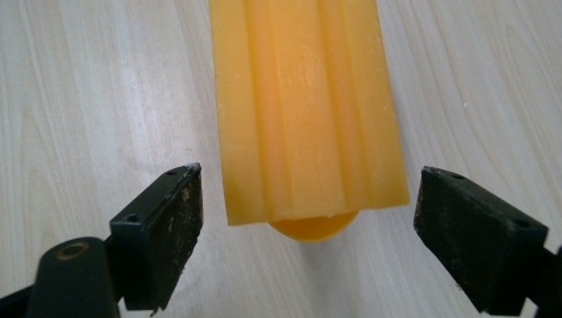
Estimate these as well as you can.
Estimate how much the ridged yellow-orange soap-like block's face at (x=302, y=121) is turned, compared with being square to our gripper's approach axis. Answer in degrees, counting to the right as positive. -1
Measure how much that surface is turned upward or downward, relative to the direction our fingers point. 25 deg up.
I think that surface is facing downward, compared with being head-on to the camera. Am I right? No.
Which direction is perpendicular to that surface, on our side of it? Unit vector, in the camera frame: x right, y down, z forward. [-0.01, -0.13, -0.99]
